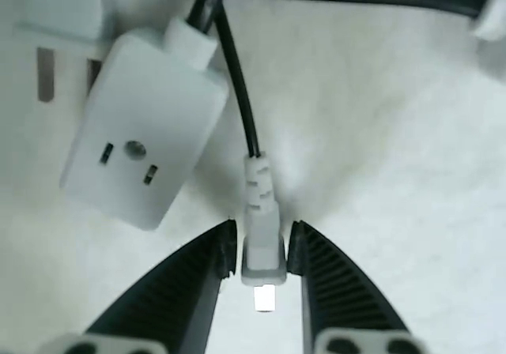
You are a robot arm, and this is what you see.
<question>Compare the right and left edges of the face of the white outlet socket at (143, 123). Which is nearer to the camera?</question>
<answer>The right edge.</answer>
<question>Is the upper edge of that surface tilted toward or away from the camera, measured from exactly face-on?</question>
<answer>Toward the camera.</answer>
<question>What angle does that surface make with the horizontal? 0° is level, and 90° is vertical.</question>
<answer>0°.</answer>
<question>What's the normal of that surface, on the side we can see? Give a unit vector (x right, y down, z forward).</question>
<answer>x=-0.07, y=0.45, z=-0.89</answer>
